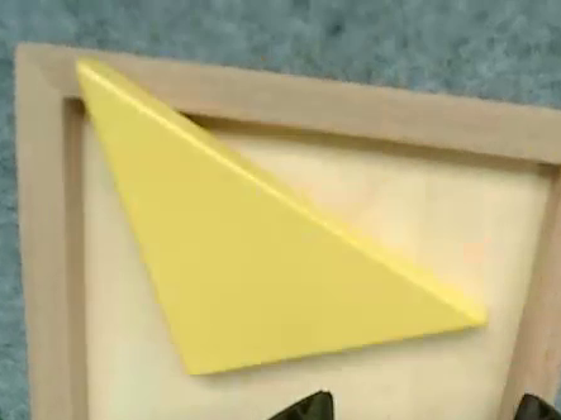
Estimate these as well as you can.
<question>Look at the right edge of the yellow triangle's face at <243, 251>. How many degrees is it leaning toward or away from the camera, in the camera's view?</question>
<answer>toward by 17 degrees</answer>
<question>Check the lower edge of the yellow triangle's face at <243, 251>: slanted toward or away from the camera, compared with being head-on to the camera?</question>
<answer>away</answer>
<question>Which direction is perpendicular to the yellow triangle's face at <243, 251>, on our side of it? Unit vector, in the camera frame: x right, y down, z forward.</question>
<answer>[-0.22, 0.17, -0.96]</answer>
